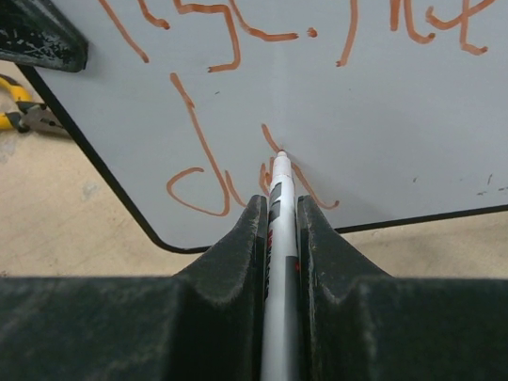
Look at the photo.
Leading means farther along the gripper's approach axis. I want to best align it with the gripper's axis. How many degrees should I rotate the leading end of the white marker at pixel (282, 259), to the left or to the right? Turn it 1° right.
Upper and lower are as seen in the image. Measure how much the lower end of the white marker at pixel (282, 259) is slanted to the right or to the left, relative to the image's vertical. 0°.
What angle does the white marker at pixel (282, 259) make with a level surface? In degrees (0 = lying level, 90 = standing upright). 37°.
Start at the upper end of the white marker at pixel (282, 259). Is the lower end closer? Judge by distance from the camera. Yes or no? Yes.
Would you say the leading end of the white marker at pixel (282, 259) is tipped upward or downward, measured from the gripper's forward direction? Down.
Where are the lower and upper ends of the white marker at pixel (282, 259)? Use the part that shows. (282, 380) and (282, 151)
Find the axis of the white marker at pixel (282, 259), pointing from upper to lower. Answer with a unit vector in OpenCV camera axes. (-0.06, 0.44, -0.90)
